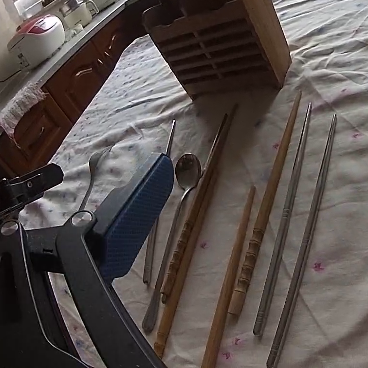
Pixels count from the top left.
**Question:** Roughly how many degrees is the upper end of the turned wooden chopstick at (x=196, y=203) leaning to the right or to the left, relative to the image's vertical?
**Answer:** Right by 20 degrees

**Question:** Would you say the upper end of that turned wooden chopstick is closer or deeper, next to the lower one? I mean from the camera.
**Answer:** Deeper

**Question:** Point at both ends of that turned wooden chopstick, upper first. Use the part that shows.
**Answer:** (x=235, y=103) and (x=163, y=302)

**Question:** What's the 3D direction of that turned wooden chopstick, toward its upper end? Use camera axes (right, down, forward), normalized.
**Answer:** [0.36, -0.81, 0.47]

